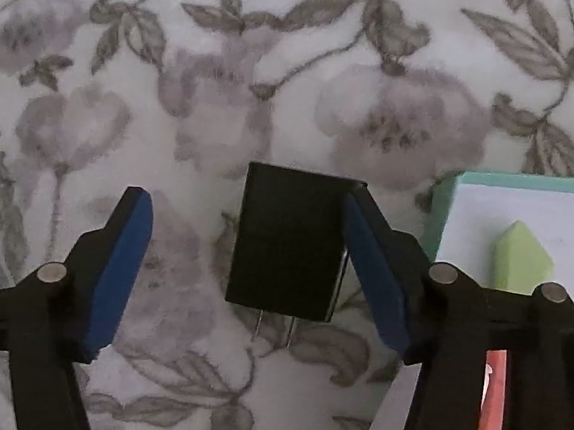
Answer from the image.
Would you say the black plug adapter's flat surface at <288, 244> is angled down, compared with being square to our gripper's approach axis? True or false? False.
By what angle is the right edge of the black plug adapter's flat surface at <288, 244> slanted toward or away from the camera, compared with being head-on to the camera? Away by 1 degree.
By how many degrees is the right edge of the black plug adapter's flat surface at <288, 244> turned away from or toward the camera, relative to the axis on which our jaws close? Toward by 6 degrees.
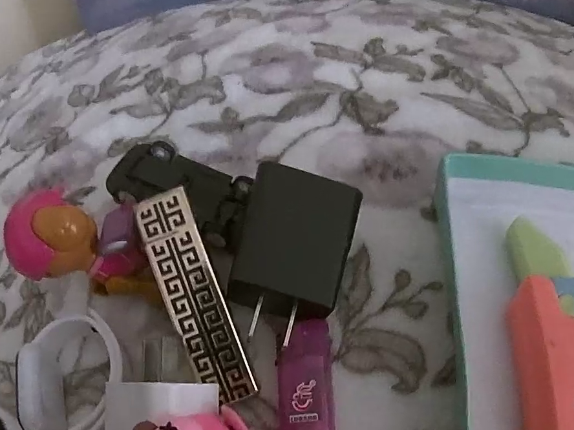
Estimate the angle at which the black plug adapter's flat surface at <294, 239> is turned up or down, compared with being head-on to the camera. Up by 25 degrees.
